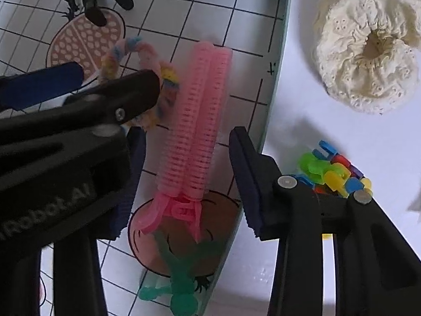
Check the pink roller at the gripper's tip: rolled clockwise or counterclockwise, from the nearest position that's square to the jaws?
clockwise
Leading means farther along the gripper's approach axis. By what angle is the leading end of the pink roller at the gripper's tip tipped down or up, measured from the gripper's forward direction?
59° up
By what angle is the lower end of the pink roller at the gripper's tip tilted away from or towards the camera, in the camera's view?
0°
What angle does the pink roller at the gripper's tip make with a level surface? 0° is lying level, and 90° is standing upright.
0°
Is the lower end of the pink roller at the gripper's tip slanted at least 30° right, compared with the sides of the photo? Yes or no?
no
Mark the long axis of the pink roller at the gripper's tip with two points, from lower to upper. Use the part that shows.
<167, 239> and <215, 44>
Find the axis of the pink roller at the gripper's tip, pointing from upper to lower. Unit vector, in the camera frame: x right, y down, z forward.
[-0.22, 0.97, 0.04]
